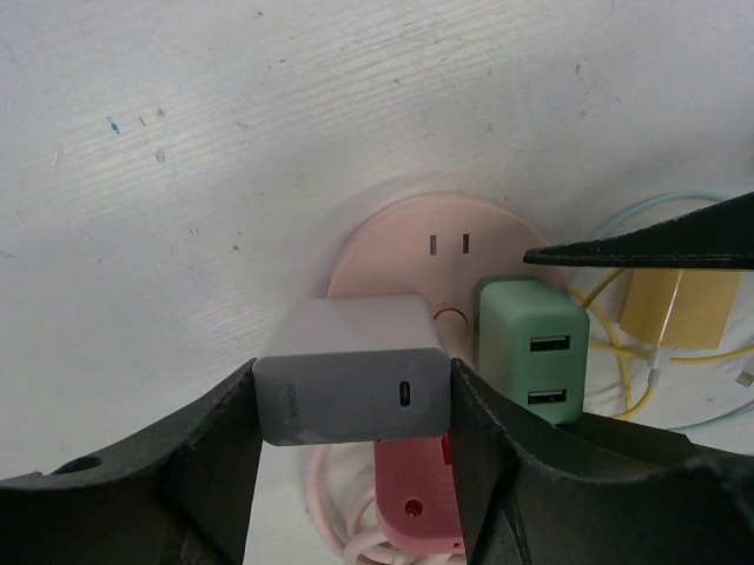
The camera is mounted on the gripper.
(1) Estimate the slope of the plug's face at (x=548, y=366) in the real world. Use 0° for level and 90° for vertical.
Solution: 8°
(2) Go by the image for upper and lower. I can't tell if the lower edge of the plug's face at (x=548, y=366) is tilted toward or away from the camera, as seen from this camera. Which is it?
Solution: away
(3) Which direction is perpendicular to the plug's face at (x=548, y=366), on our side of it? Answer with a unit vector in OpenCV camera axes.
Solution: (0.03, 0.20, -0.98)
